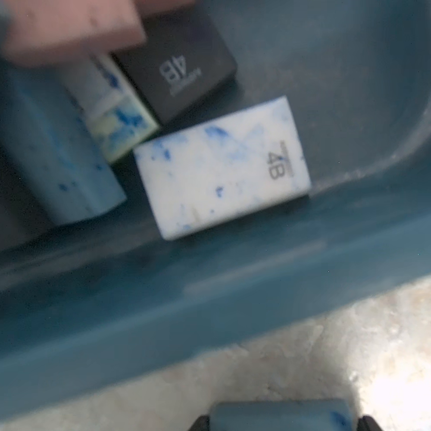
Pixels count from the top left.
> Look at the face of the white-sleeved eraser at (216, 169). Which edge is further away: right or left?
left
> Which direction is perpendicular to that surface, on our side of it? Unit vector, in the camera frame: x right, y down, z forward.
(-0.18, -0.03, -0.98)
